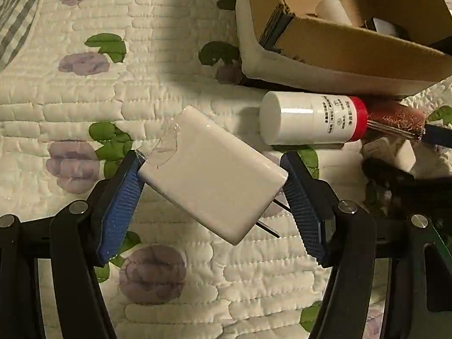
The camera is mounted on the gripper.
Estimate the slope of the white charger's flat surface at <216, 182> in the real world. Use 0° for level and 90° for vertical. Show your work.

Normal (right, down, forward): [-0.02, 0.05, -1.00]
Up: [0.10, -0.26, -0.96]
Result: 19°

